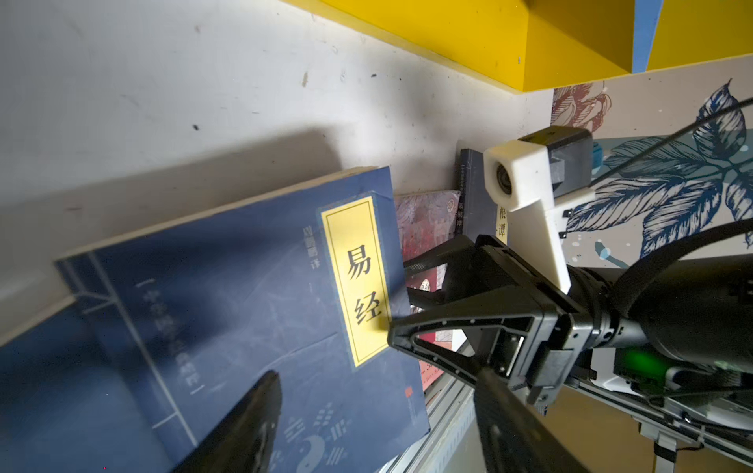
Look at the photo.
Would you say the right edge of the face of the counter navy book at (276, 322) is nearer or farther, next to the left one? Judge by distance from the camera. Farther.
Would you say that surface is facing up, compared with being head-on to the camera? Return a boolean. False
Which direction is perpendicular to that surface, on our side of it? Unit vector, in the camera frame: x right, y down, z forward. (0.59, 0.19, -0.79)
